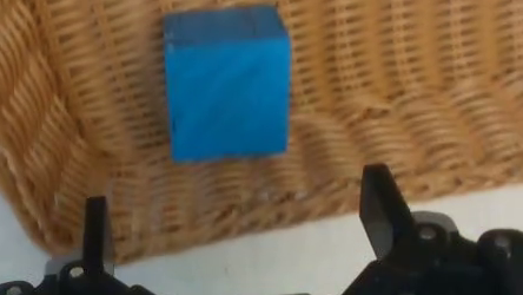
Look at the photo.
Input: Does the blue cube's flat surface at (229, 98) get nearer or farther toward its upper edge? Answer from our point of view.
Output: nearer
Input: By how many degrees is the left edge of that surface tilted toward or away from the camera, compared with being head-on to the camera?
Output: 4 degrees toward
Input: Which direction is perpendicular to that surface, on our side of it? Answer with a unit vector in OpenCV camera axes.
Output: (0.11, 0.40, -0.91)
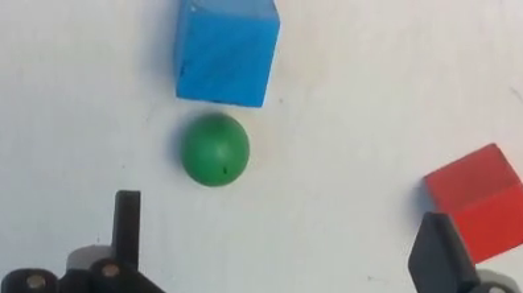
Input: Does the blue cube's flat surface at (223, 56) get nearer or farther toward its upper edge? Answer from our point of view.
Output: nearer
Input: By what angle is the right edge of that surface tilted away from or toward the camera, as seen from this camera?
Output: 3 degrees away
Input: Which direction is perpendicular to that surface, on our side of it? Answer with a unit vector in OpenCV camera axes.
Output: (0.09, 0.50, -0.86)
